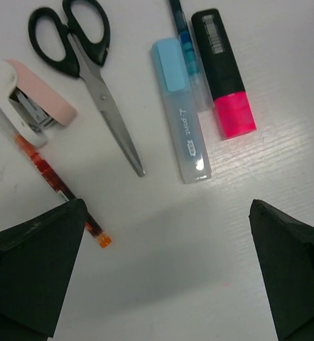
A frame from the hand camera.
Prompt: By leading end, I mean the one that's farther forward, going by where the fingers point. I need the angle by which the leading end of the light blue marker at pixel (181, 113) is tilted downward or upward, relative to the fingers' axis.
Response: Up by 42 degrees.

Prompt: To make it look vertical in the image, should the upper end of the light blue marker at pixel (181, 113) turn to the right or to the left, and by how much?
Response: Turn it right by 14 degrees.

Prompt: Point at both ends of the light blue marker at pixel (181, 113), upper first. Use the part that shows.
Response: (163, 39) and (198, 181)

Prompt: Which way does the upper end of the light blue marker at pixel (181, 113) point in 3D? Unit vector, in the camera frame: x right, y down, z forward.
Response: (-0.25, -0.97, -0.02)

